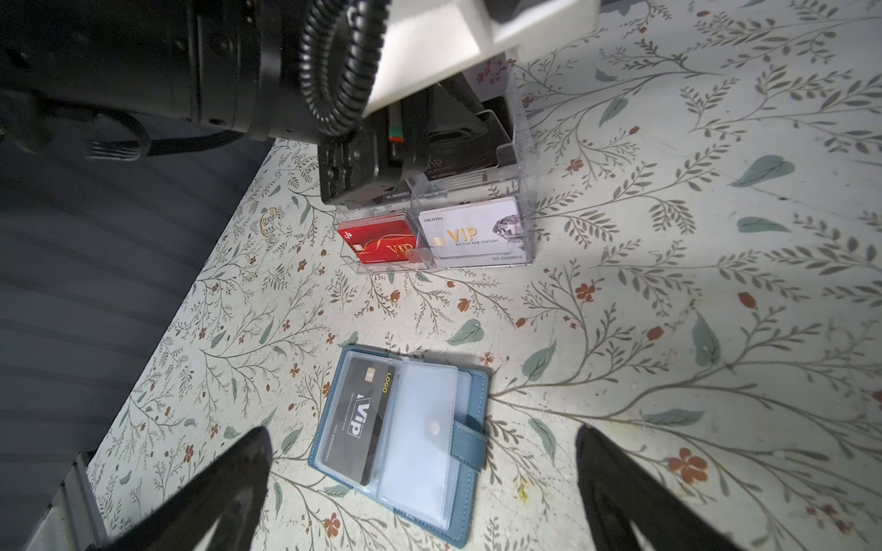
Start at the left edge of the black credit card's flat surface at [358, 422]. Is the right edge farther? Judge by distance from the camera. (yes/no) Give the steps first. Normal (right, down, forward): x=-0.45, y=-0.40, z=-0.80
Result: no
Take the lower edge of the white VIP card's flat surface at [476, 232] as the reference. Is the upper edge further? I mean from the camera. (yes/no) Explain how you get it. Normal (right, down, forward): x=-0.35, y=0.63, z=-0.69
Result: no
